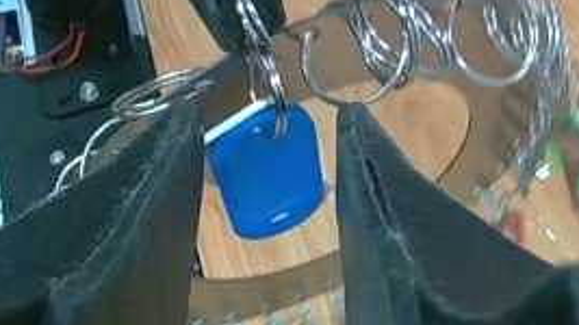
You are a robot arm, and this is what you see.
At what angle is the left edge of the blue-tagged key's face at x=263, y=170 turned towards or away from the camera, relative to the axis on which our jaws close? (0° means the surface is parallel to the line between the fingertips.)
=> towards by 15 degrees
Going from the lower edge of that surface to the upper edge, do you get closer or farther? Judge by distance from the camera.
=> closer
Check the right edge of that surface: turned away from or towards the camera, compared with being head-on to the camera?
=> away
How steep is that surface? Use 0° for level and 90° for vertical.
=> 66 degrees
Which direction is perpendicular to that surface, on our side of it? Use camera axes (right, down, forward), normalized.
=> x=0.25, y=0.61, z=-0.76
